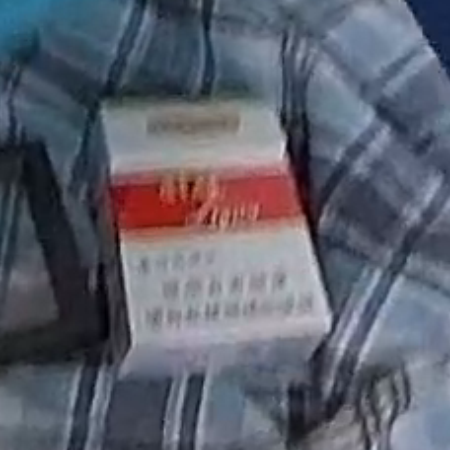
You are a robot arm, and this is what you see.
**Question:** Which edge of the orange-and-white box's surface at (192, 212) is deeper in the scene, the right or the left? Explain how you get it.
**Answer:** Normal (right, down, forward): [0.22, -0.55, -0.80]
Result: the right edge

